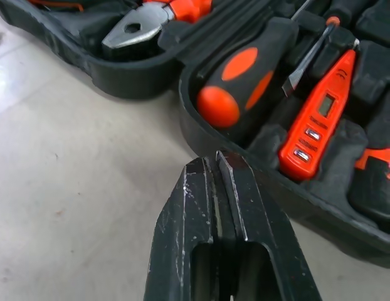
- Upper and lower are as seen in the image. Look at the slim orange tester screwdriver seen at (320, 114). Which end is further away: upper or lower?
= the upper end
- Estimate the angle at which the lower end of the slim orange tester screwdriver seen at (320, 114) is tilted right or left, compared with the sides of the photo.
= 26 degrees left
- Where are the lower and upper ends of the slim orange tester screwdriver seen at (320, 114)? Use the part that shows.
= (289, 177) and (357, 39)
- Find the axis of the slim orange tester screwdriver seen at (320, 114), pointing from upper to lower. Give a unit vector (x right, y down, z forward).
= [-0.55, 0.69, -0.48]
